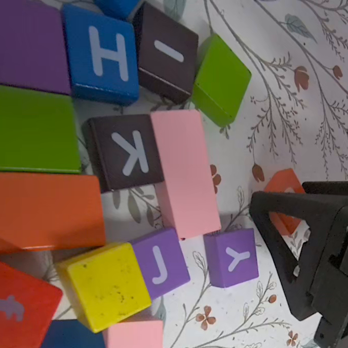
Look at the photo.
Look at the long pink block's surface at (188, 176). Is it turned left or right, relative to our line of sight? Right.
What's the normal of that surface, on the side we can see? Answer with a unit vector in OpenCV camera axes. [0.44, -0.14, -0.89]
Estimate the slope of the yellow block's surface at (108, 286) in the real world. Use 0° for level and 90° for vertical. 2°.
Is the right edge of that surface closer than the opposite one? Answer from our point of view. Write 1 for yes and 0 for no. 0
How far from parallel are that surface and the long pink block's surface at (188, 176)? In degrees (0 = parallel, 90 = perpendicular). 2°.
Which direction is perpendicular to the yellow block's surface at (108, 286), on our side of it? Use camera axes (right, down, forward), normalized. [0.44, -0.10, -0.89]
